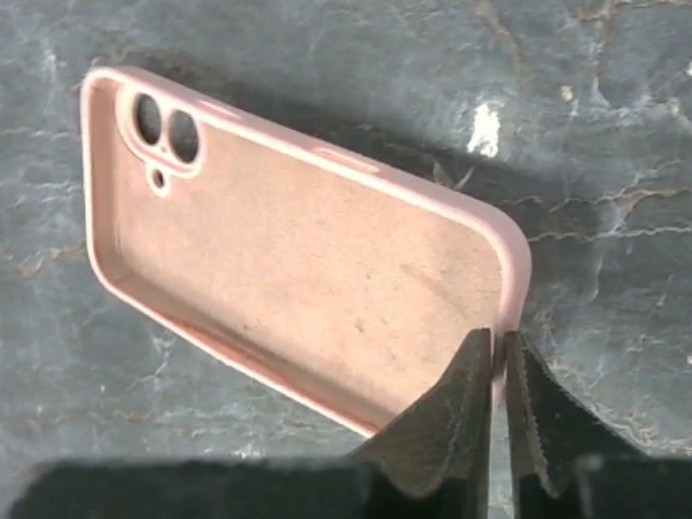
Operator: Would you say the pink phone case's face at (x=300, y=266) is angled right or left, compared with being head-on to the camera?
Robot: left
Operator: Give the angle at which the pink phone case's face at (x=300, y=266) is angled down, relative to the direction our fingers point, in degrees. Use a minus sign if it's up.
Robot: -34
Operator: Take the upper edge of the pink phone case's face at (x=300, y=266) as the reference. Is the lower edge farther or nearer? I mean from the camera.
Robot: farther
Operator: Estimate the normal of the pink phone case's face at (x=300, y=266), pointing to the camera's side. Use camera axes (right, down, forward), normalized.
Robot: [-0.58, 0.26, -0.77]
